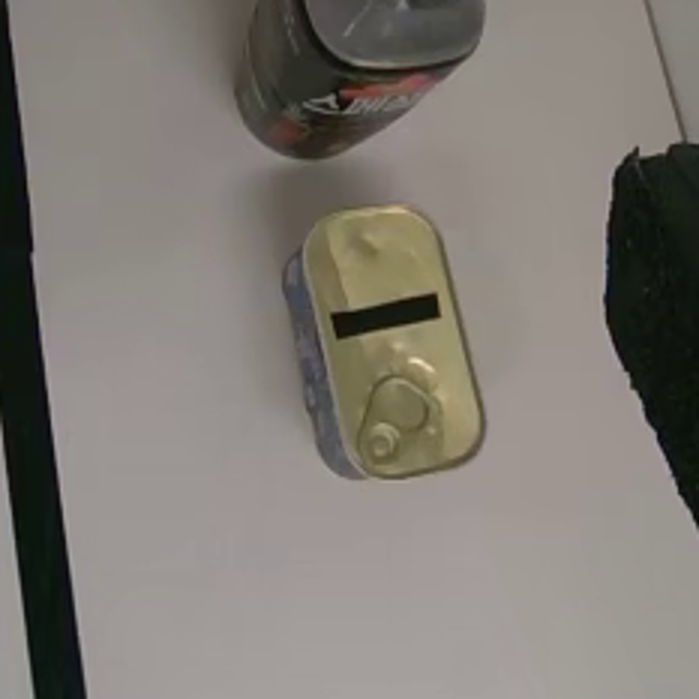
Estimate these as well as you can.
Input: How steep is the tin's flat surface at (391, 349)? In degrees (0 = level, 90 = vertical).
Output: 3°.
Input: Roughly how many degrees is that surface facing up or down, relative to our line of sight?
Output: 8° up.
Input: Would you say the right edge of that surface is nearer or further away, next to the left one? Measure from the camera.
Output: Further away.
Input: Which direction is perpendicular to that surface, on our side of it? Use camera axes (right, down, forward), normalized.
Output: [0.23, -0.13, -0.96]
